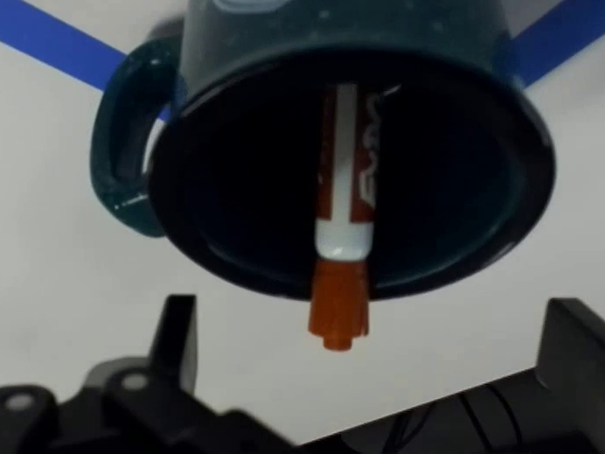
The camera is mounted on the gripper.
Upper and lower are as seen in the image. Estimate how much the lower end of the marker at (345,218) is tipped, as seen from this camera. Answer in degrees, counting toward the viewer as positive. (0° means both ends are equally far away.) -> -10
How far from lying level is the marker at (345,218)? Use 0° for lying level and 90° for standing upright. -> 45 degrees
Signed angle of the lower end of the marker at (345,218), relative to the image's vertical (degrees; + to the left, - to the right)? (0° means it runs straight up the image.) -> 4
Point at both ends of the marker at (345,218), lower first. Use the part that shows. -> (336,350) and (354,84)
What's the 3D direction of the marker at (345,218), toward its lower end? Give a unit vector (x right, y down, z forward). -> (-0.05, 0.98, 0.18)
